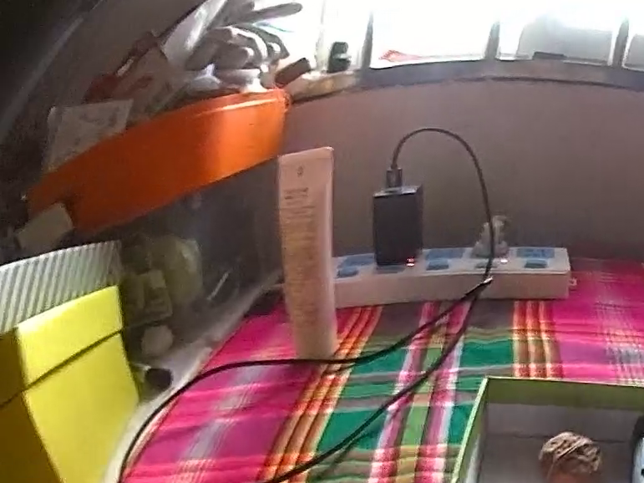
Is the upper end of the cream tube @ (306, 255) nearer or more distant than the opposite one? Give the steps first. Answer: Ends: upper (303, 150); lower (319, 360)
Axis, lower to upper (right, down, forward): (-0.14, -0.98, -0.13)
Result: nearer
